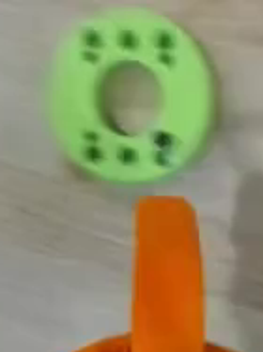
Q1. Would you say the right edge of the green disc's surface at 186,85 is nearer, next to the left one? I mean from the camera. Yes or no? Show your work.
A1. Normal (right, down, forward): [-0.23, 0.03, -0.97]
Result: Yes

